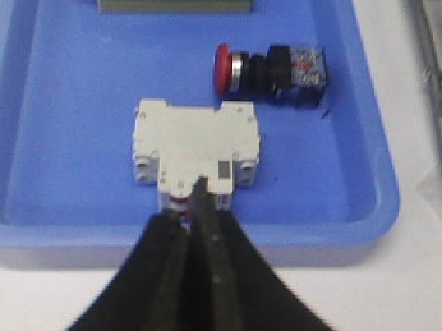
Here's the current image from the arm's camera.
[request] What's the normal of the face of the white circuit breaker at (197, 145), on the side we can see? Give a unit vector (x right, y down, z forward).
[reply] [0.07, -0.49, -0.87]
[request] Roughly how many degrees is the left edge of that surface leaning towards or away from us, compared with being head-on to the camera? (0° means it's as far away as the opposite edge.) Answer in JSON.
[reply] {"direction": "towards", "degrees": 3}
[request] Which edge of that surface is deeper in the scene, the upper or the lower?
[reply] upper
